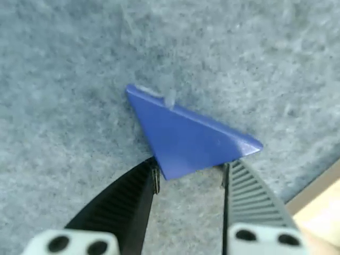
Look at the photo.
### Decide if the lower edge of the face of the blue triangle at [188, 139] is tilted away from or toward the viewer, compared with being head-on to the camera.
away

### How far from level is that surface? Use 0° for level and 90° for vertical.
3°

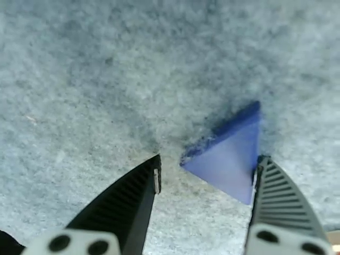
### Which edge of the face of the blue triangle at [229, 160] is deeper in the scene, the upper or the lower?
lower

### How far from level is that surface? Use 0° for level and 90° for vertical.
1°

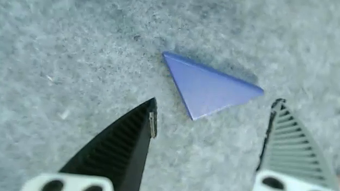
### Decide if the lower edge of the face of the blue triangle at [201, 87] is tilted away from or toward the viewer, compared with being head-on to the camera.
away

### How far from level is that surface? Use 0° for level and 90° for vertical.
3°

